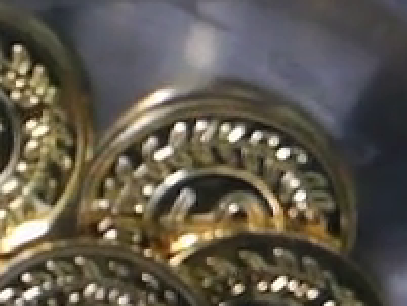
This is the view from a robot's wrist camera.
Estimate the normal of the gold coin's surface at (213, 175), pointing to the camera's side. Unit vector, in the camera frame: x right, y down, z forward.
x=0.04, y=0.35, z=-0.94
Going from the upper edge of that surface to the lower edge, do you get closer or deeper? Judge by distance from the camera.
deeper
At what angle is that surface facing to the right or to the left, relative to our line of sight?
to the right by 3°
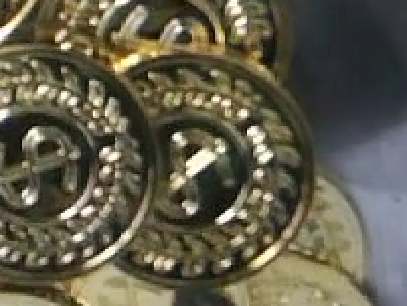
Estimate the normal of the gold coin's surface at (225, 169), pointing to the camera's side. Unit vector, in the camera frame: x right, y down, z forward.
x=0.08, y=0.26, z=-0.96
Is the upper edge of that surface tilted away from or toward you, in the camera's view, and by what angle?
toward me by 16°
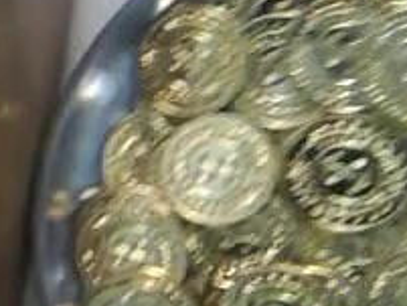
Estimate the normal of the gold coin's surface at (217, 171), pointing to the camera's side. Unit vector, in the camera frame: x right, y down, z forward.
x=-0.22, y=-0.19, z=-0.96
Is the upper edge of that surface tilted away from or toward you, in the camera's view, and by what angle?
away from me by 10°
